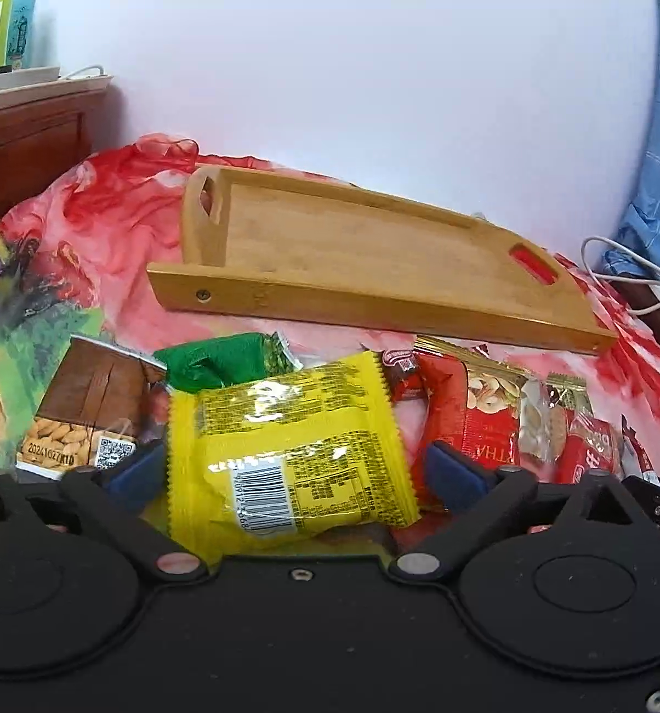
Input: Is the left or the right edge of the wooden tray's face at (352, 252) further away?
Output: the right edge
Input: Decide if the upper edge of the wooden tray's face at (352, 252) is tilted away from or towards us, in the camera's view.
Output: away from us
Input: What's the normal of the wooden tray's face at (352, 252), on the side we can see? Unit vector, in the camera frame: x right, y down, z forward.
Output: (0.25, -0.77, -0.58)
